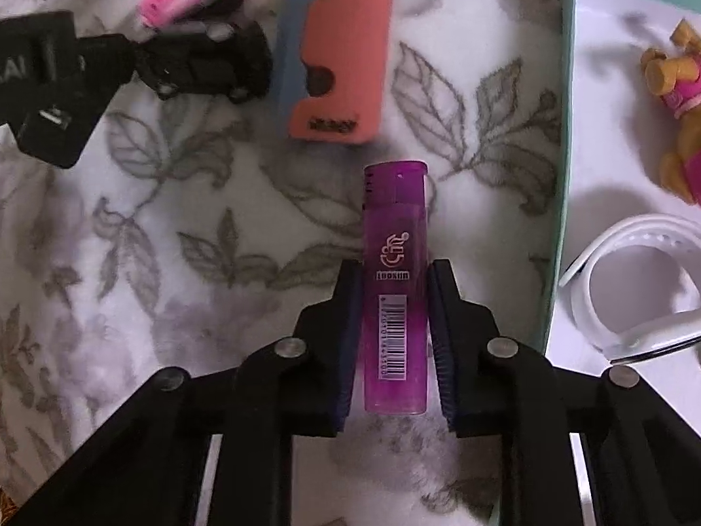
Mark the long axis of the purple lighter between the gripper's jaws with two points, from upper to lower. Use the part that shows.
(x=394, y=161) and (x=396, y=414)
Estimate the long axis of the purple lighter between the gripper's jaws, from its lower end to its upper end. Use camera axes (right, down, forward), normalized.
(0.01, -1.00, 0.06)
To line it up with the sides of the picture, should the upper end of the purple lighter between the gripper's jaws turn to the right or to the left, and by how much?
0 degrees
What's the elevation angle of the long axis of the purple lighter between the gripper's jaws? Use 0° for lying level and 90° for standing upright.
0 degrees
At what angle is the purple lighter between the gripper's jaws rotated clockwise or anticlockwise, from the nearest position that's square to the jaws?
1 degree anticlockwise
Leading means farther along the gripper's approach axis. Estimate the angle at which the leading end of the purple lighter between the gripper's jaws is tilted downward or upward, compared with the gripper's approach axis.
58 degrees upward
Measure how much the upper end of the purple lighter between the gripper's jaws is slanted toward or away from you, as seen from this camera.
0 degrees
